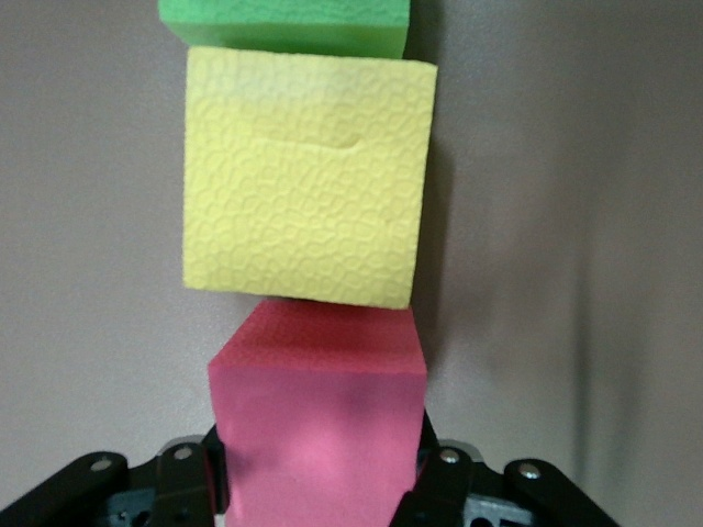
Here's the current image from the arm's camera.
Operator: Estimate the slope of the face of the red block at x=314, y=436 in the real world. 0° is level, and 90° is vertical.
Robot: 2°
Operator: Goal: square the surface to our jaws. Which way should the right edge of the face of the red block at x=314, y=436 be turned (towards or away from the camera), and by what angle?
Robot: turn it 1° away from the camera
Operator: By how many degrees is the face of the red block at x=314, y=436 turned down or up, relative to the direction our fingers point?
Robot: 8° down
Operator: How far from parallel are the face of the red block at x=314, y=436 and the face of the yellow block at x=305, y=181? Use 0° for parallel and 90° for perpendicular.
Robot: 5°
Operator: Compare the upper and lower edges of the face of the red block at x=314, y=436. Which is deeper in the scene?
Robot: the lower edge
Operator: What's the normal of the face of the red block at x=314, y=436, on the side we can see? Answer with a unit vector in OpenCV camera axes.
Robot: x=-0.03, y=0.22, z=-0.98
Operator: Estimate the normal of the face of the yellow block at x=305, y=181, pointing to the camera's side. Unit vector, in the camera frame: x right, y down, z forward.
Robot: x=0.04, y=0.16, z=-0.99
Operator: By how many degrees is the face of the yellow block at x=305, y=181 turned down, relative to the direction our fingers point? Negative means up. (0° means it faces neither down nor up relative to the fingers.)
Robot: 5
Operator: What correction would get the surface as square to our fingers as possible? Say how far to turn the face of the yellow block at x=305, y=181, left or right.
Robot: turn it 3° left
